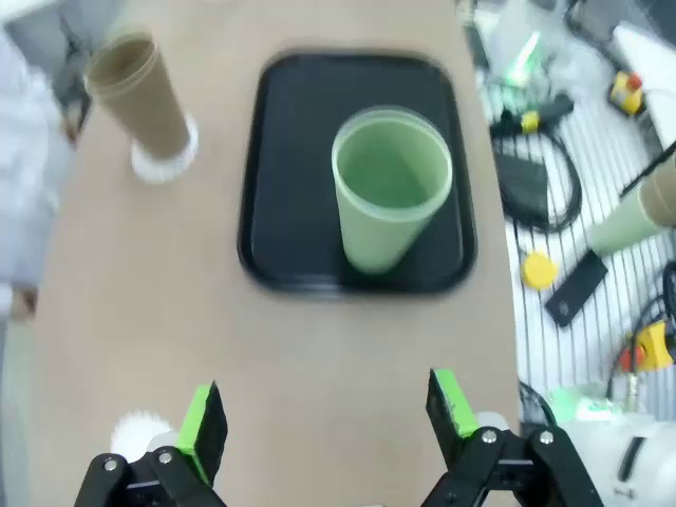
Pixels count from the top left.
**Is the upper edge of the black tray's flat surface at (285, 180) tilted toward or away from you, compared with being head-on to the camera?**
Away from me.

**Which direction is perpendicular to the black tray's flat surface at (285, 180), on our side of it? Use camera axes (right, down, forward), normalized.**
x=0.03, y=-0.30, z=-0.95

